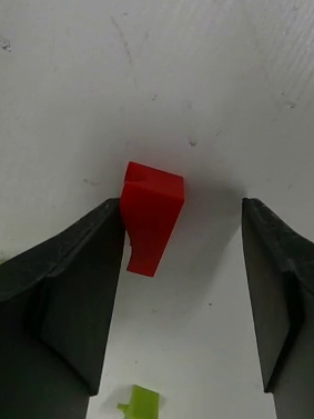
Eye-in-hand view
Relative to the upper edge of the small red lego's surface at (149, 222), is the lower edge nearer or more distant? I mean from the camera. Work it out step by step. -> Normal (right, down, forward): [-0.11, 0.61, -0.78]
Result: More distant
